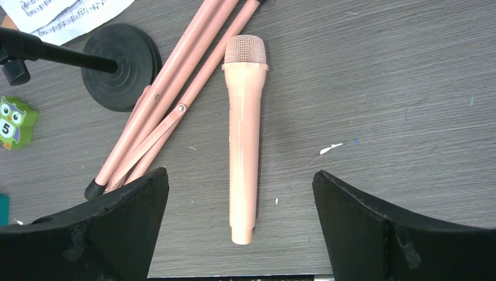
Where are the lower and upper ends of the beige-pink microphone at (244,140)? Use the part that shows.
(242,244) and (247,35)
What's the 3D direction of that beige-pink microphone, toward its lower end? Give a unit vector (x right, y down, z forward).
[-0.03, 0.98, 0.19]
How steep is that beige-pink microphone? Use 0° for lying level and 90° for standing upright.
5°
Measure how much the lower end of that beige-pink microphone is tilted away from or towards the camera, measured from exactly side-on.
13° away
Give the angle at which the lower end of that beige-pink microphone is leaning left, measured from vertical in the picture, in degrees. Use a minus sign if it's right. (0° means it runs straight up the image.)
1
